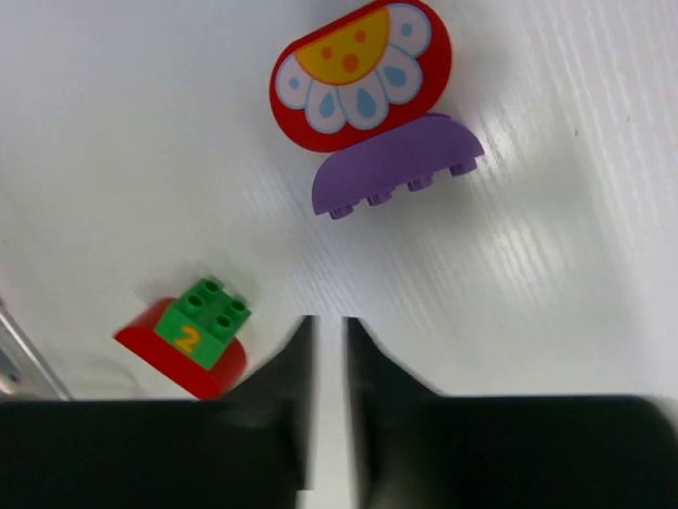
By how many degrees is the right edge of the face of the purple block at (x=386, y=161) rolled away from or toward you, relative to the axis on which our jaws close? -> toward me by 12°
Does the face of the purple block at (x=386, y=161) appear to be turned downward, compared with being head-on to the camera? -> yep
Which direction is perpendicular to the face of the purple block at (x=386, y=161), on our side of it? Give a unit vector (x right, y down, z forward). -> (-0.20, 0.34, -0.92)
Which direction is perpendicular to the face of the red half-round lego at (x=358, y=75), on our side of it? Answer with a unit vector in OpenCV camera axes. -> (-0.21, 0.33, -0.92)
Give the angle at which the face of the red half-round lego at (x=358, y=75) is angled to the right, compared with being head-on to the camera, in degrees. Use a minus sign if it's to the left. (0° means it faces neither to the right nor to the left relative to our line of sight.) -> -10
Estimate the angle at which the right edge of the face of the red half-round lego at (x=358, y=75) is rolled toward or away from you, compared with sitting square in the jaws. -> toward me by 13°
